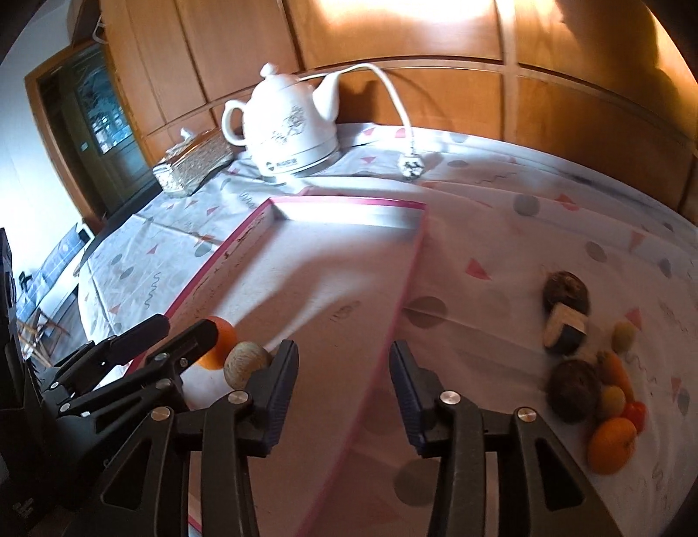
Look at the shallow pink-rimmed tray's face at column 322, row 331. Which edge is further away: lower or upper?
Upper.

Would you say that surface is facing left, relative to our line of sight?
Yes.

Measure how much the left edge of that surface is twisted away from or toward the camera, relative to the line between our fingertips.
Away by 12°.

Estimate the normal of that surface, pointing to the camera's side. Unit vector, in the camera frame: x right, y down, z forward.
[-0.18, -0.69, -0.70]

